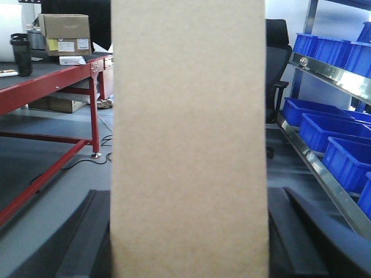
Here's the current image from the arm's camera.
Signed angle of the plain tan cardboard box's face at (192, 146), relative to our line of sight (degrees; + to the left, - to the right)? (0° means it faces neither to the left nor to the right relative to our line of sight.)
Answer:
-2
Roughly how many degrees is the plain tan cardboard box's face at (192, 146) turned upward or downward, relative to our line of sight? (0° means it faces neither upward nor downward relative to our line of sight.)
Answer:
0 degrees.
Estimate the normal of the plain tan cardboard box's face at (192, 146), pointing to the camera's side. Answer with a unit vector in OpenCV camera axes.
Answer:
x=0.02, y=-0.02, z=-1.00
